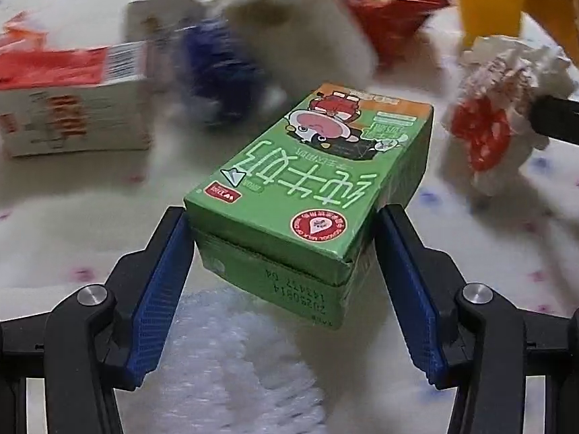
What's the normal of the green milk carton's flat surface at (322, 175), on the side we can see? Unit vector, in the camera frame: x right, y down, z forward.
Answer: x=-0.01, y=-0.71, z=-0.70
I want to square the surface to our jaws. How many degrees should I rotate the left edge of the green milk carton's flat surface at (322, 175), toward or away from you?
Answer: Turn it toward me by 2 degrees
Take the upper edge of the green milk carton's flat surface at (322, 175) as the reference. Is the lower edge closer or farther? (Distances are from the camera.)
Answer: Closer
